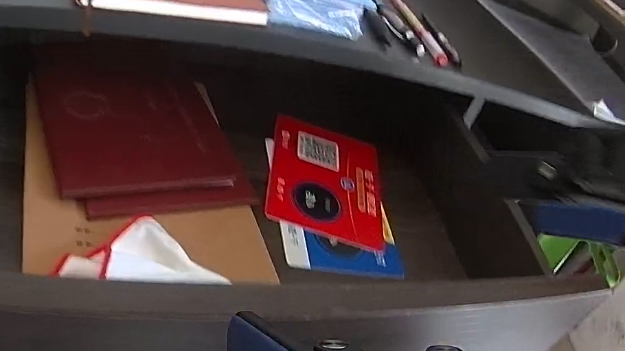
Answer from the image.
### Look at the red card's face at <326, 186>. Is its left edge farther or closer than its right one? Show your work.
Normal (right, down, forward): x=0.37, y=-0.69, z=-0.62
Result: Closer.

